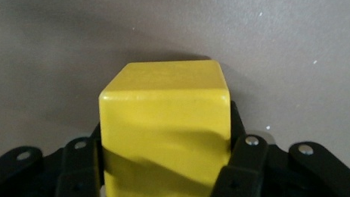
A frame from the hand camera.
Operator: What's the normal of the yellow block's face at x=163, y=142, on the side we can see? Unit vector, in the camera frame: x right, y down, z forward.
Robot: [-0.08, 0.37, -0.93]
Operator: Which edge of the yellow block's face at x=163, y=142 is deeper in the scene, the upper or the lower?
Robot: Lower.
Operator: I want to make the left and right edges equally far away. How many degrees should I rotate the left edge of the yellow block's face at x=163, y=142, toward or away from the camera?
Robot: Turn it 7 deg toward the camera.
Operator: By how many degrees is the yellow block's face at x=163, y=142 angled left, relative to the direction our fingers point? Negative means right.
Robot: 2
